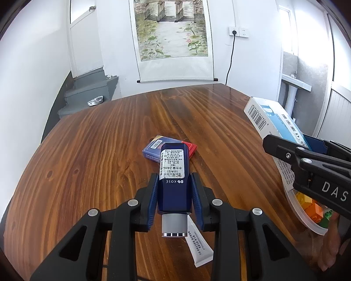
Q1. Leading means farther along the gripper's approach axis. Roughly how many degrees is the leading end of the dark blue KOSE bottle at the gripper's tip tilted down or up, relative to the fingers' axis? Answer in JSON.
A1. {"direction": "up", "degrees": 40}

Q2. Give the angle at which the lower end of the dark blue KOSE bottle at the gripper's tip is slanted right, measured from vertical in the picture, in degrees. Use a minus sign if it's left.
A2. -1

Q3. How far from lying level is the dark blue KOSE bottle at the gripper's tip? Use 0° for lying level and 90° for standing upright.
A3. 18°.

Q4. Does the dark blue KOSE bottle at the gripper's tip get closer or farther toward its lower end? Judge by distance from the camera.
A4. Closer.

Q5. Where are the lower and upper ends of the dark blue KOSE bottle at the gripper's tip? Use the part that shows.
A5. (173, 237) and (174, 142)

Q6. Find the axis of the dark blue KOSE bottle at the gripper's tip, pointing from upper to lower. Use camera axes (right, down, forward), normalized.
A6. [0.00, 0.82, -0.57]

